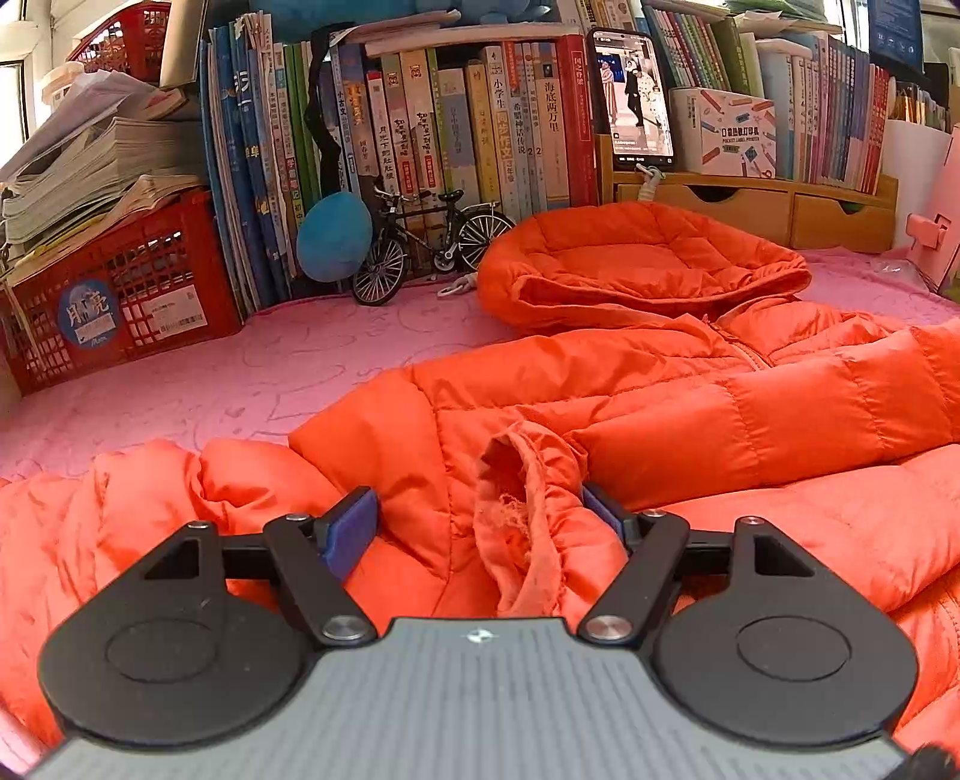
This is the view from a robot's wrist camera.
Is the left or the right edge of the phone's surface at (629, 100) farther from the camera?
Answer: Right.
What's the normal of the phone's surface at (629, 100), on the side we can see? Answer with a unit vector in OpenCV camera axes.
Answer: (0.13, 0.26, -0.96)
